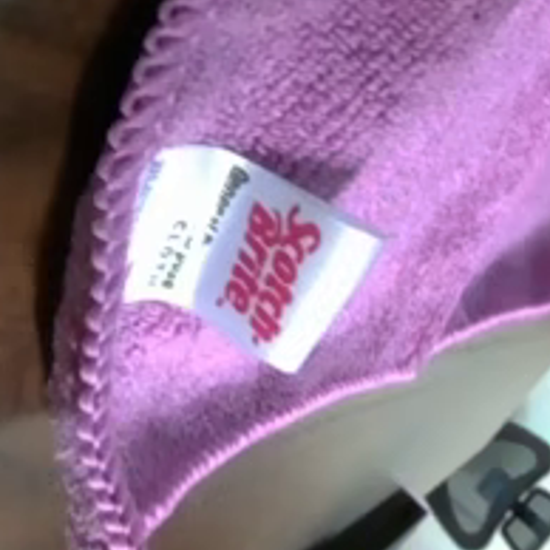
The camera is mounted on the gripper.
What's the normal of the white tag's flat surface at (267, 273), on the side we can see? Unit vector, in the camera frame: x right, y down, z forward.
x=-0.20, y=0.49, z=-0.85
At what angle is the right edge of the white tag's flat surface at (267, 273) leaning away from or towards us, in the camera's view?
14 deg towards
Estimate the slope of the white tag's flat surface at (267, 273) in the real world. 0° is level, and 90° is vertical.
62 deg
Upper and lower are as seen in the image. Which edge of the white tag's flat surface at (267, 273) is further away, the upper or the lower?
lower
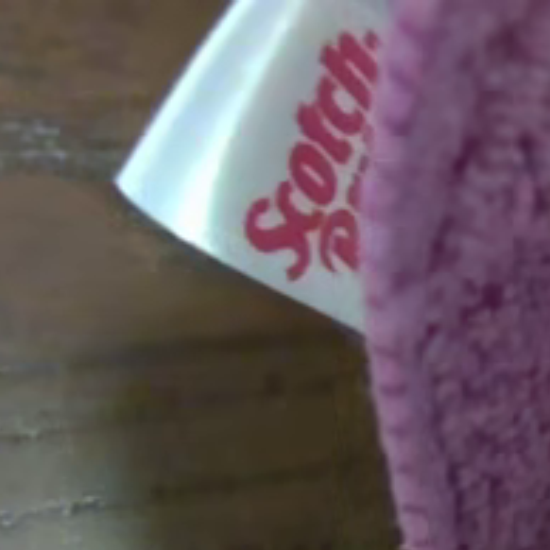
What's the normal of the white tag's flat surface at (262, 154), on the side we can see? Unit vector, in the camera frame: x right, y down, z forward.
x=-0.27, y=0.04, z=-0.96
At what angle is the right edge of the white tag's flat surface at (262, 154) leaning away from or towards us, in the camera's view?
16 deg towards
